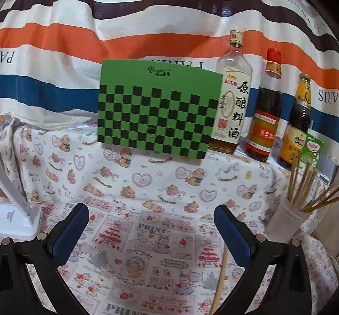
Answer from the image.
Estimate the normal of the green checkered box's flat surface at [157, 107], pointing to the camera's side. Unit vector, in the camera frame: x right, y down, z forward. (-0.02, 0.42, -0.91)
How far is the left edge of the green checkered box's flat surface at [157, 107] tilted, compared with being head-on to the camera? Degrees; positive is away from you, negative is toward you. 5
